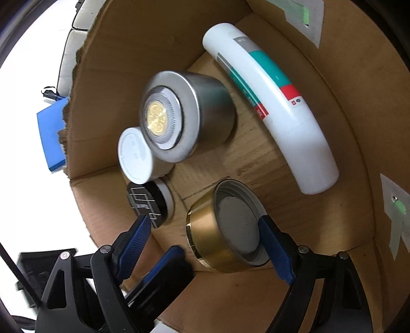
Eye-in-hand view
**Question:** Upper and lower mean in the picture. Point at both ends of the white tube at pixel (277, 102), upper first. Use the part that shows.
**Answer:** (209, 29) and (322, 192)

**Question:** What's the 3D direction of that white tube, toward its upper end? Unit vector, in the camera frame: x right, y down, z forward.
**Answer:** (-0.52, -0.85, 0.03)

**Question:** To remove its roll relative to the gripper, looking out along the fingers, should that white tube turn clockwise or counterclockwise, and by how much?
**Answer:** turn it CW by 32 degrees

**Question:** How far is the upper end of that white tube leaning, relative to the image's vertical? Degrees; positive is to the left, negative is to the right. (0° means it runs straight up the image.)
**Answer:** 35

